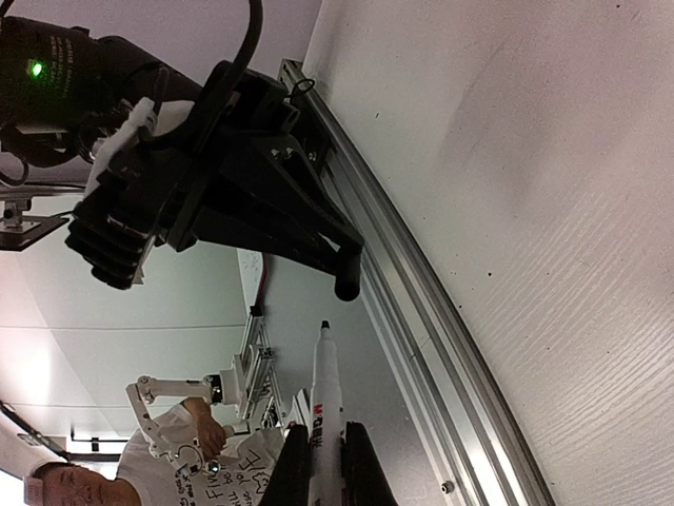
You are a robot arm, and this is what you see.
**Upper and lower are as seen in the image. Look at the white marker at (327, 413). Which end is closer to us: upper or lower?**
Lower.

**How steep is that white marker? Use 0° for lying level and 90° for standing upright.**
22 degrees.

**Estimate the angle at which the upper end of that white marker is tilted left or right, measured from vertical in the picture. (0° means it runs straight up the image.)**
0 degrees.

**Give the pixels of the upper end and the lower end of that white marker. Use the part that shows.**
(326, 322) and (327, 505)

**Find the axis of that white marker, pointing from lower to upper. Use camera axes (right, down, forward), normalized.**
(-0.03, -0.37, 0.93)

